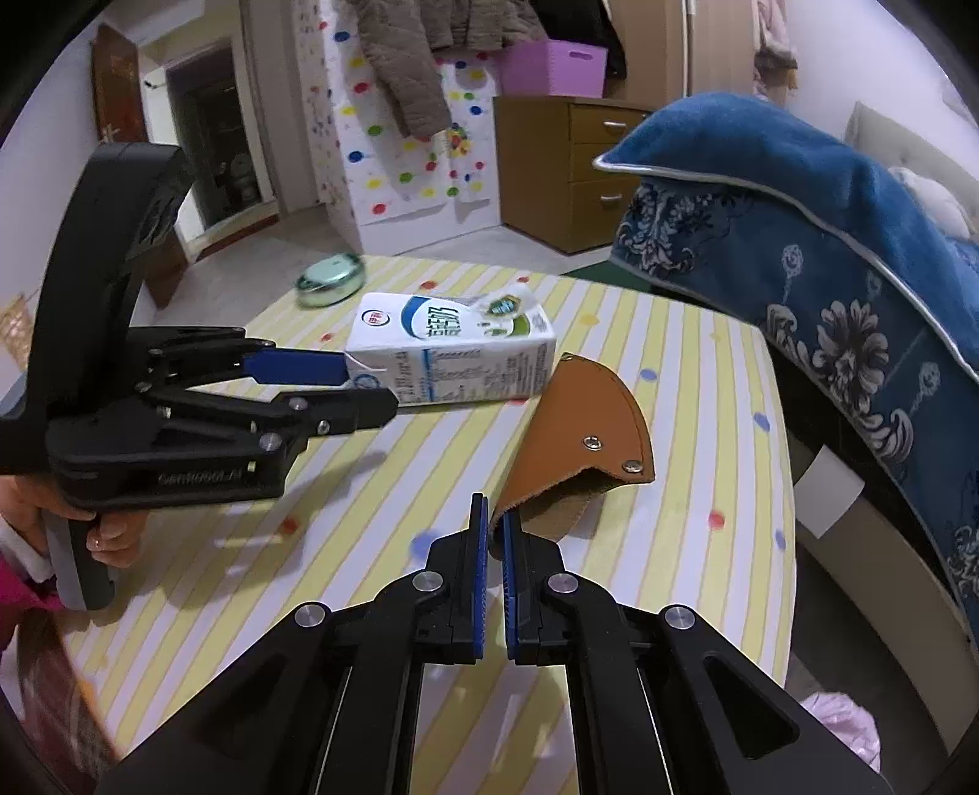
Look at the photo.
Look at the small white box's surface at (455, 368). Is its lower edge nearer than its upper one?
no
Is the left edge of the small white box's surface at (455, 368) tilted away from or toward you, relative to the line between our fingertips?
toward me
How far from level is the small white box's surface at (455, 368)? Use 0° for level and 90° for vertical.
84°
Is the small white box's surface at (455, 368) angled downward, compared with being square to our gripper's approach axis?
yes
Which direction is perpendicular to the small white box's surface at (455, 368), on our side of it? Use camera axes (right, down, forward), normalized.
(0.14, 0.61, -0.78)
